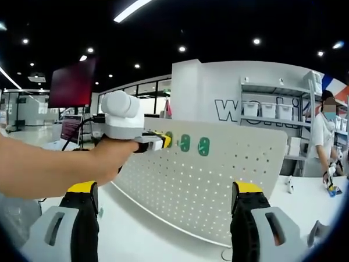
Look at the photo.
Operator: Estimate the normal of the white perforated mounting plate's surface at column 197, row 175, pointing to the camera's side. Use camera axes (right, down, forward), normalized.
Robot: x=-0.56, y=0.05, z=-0.83
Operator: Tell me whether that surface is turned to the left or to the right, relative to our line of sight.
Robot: to the left
